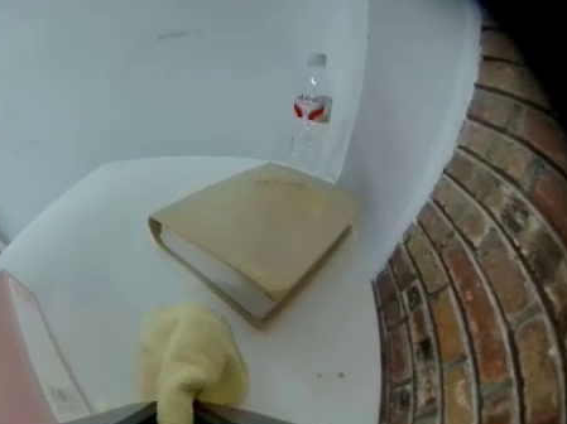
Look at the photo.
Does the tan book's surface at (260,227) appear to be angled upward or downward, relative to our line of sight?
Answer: upward
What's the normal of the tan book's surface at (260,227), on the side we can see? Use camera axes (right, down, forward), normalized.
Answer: x=0.18, y=-0.86, z=-0.48
